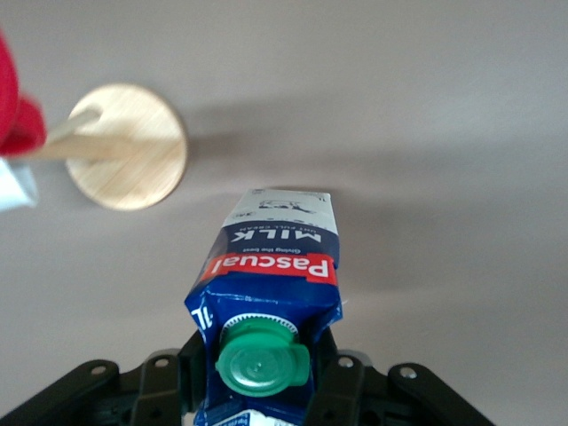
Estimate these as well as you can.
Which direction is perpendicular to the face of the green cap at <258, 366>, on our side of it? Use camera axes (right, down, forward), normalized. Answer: x=-0.05, y=0.14, z=-0.99
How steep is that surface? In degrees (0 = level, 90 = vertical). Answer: 2°
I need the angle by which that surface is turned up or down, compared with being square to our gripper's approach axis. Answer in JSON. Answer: {"direction": "down", "degrees": 4}
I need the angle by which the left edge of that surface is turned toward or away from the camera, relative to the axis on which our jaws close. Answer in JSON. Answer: {"direction": "away", "degrees": 2}
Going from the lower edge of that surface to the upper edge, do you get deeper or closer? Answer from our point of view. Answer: Closer
